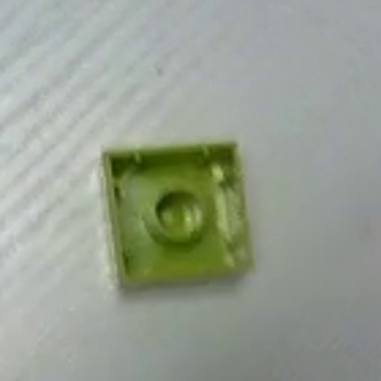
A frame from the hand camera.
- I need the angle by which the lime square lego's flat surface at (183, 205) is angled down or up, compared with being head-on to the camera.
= up by 3°
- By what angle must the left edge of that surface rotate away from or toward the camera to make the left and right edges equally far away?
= turn it away from the camera by 3°
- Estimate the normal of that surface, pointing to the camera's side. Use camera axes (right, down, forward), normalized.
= [0.06, -0.06, -1.00]
